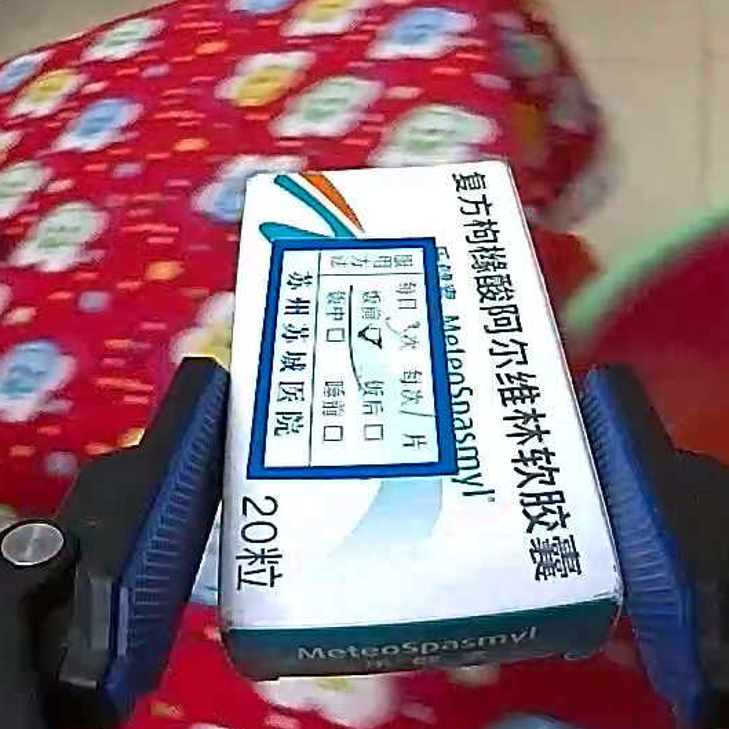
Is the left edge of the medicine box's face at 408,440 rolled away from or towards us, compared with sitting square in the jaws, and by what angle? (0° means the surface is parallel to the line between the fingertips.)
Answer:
3 degrees towards
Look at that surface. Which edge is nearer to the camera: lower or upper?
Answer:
Lower
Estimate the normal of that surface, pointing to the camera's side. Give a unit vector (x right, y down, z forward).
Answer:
(0.02, -0.62, -0.78)
